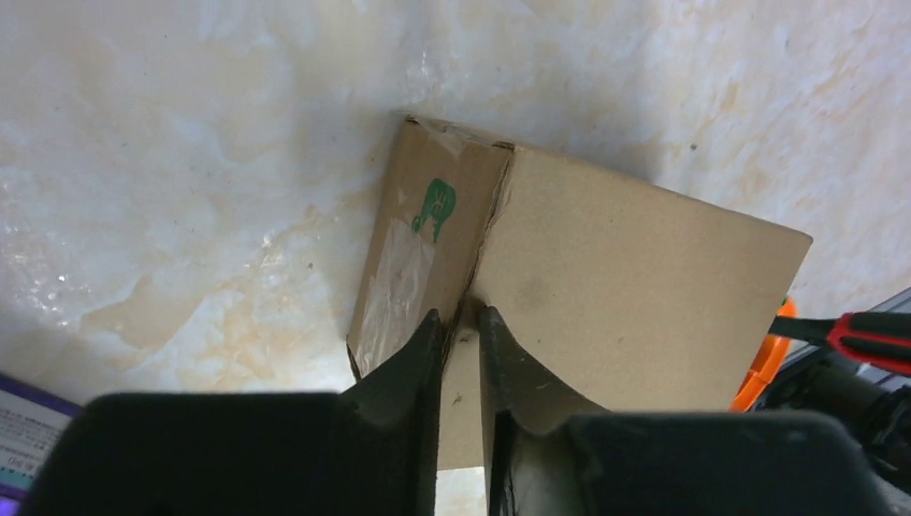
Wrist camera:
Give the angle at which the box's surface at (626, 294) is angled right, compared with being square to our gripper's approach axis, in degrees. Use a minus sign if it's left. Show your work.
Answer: Normal (right, down, forward): [0.40, 0.33, -0.86]
Fingers: [0.01, -0.76, 0.65]
Result: 27
